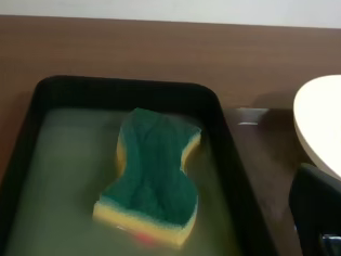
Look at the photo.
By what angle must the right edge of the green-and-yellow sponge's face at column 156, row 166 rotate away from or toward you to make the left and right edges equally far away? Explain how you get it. Normal (right, down, forward): x=0.16, y=-0.73, z=-0.66
Result: Turn it toward me by 11°.
